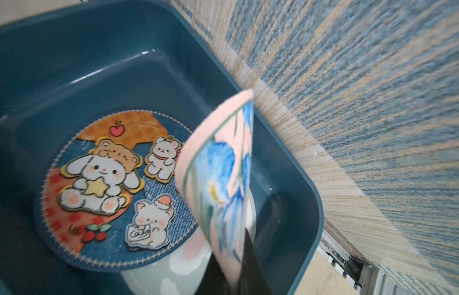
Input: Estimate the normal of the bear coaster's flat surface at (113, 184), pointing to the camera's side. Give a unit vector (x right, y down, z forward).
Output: [0.31, -0.30, -0.90]
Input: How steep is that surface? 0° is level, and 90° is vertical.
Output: 2°
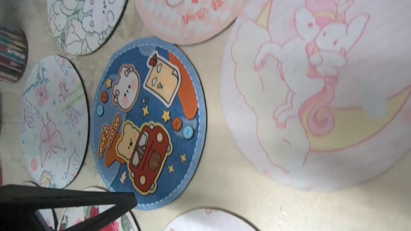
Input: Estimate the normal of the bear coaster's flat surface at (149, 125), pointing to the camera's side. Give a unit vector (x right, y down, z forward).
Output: [-0.63, -0.14, -0.76]
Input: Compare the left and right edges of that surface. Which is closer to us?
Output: right
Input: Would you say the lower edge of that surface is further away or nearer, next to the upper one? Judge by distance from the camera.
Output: nearer
